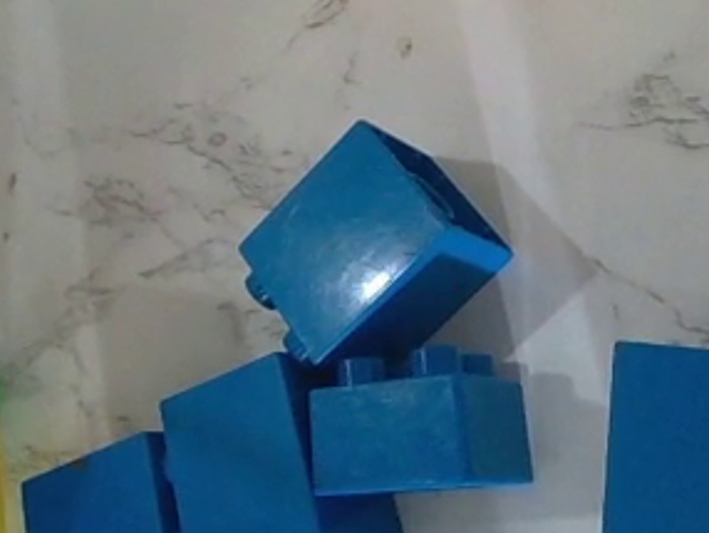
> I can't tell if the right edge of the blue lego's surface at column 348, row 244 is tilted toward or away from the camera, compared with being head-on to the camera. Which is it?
toward
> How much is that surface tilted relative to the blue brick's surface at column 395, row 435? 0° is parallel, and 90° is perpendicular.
1 deg
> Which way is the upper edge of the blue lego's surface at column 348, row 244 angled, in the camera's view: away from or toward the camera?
away
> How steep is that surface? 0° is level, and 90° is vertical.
1 deg
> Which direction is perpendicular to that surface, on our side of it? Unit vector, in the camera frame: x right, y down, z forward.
[-0.49, -0.14, -0.86]
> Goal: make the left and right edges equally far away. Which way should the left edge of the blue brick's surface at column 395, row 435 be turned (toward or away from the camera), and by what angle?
turn it 27 deg toward the camera
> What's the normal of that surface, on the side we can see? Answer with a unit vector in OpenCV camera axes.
[-0.49, -0.15, -0.86]
